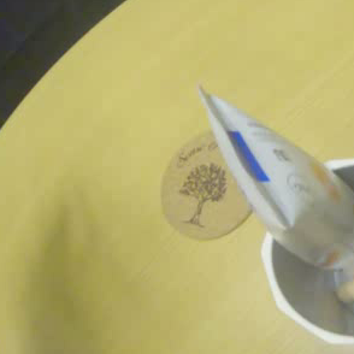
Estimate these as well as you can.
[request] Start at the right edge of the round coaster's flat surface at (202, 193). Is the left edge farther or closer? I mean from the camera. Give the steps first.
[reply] Normal (right, down, forward): x=-0.62, y=-0.39, z=-0.68
Result: Farther.
